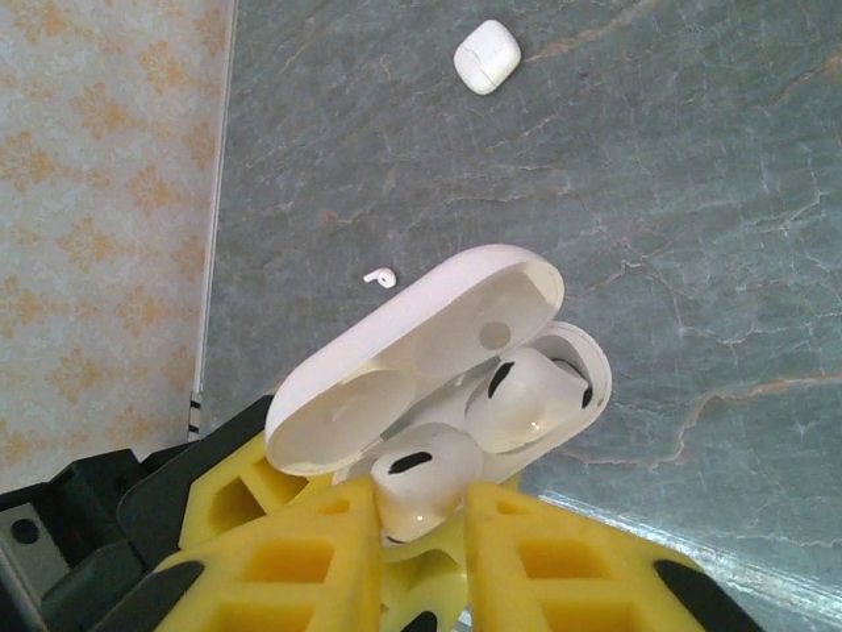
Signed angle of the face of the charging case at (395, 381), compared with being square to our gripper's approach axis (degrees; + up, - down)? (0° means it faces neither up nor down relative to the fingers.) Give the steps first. Normal (right, down, forward): (0.32, 0.60, -0.74)
Fingers: (0.01, -0.44, 0.90)
Result: -13
